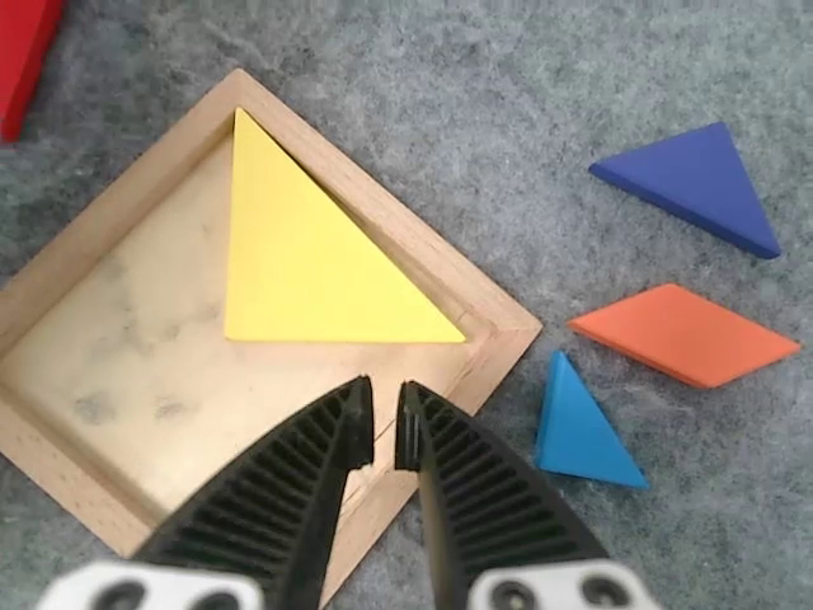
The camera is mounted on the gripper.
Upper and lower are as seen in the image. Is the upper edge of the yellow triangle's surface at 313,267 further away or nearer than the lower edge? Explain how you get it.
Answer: Normal (right, down, forward): [0.08, -0.15, -0.99]
Result: further away
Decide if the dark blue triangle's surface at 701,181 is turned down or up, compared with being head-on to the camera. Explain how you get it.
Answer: Normal (right, down, forward): [0.07, -0.14, -0.99]
Result: up
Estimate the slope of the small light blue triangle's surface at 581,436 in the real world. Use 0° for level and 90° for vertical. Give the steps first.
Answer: Normal (right, down, forward): [0.08, -0.12, -0.99]
Up: [0.10, -0.17, -0.98]
Result: 4 deg
